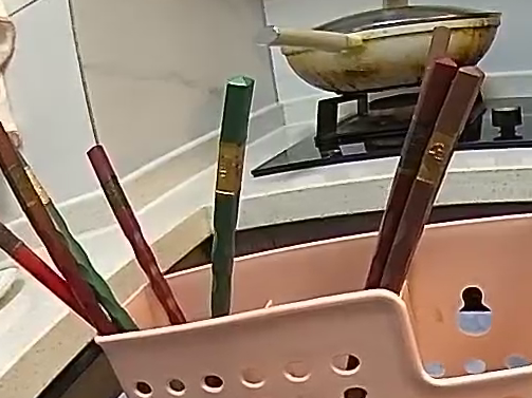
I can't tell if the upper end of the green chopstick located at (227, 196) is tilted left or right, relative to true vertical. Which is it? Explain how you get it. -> Ends: upper (240, 77); lower (220, 316)
Axis, lower to upper (right, down, forward): (0.07, -0.88, -0.47)
Up: (-0.26, -0.94, -0.20)
Result: right
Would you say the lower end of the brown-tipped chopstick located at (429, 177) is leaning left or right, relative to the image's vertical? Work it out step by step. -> Ends: lower (388, 290); upper (474, 66)
Result: left
